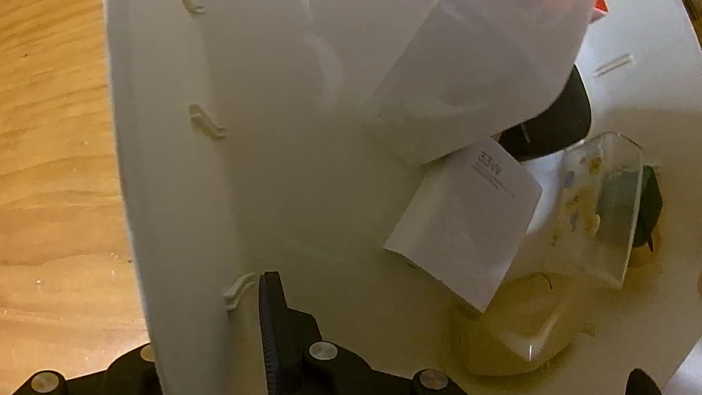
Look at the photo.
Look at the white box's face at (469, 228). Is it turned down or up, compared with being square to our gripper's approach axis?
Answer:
up
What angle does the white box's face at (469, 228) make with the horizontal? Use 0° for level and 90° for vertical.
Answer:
4°
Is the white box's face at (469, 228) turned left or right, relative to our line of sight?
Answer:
right
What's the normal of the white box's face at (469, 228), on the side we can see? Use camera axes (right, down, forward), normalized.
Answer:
[0.12, -0.06, -0.99]
